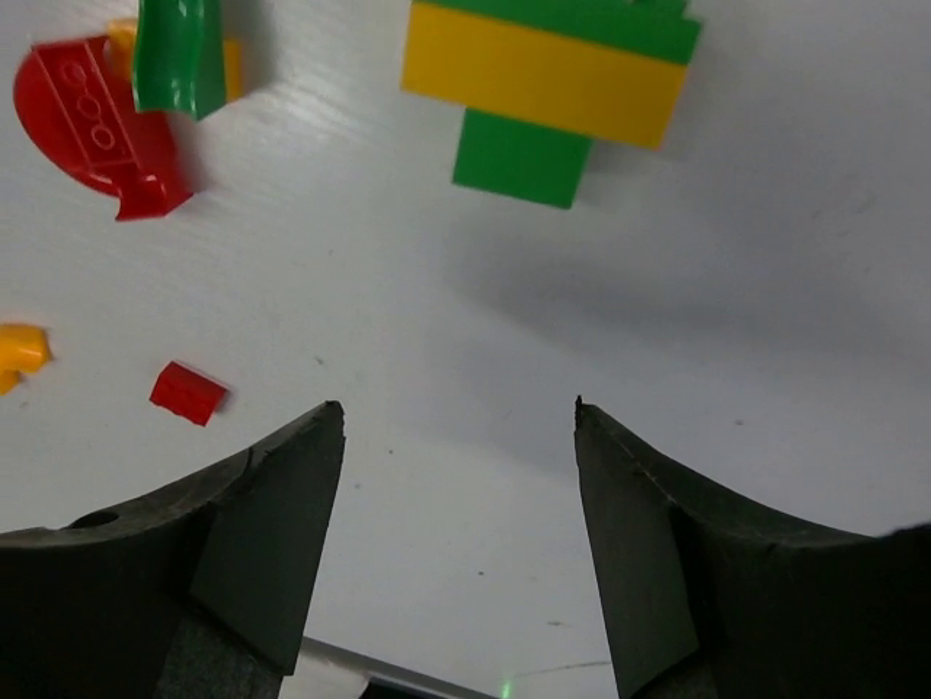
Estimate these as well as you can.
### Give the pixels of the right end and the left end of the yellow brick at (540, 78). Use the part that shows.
(674, 107) and (405, 50)

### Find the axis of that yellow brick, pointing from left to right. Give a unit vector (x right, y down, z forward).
(0.98, 0.19, 0.03)

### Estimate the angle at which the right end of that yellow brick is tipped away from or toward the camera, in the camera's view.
Away by 4°.

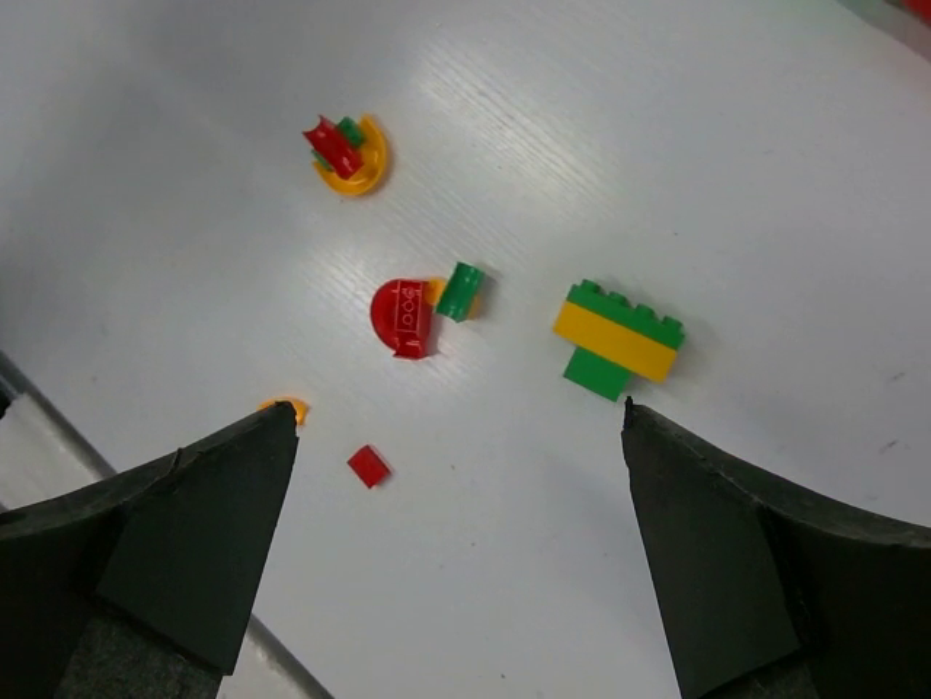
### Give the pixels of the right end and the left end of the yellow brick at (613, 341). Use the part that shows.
(670, 368) and (558, 315)

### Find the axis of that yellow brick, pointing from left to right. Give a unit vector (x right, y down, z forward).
(0.87, 0.44, -0.22)

